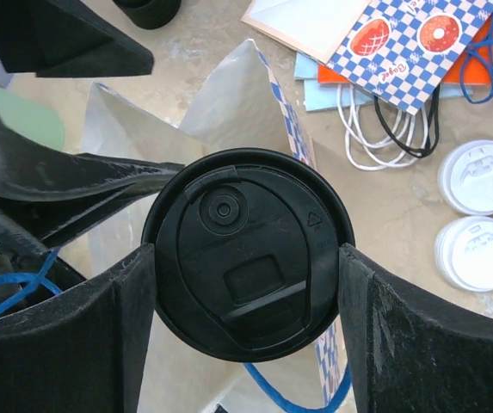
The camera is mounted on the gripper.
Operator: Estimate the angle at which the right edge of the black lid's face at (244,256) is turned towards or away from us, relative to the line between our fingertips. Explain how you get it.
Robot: Normal (right, down, forward): [-0.05, 0.02, -1.00]
Line between the fingertips: [1.00, 0.00, -0.01]
Result: towards us by 2°
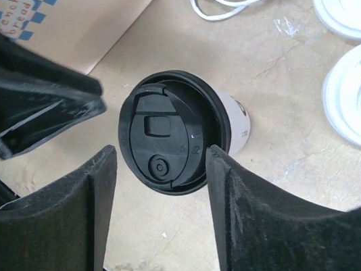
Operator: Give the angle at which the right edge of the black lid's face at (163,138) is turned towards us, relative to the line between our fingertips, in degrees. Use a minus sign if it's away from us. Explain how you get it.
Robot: Normal (right, down, forward): [-0.46, 0.22, -0.86]
Line between the fingertips: [1.00, 0.00, 0.05]
Result: 31
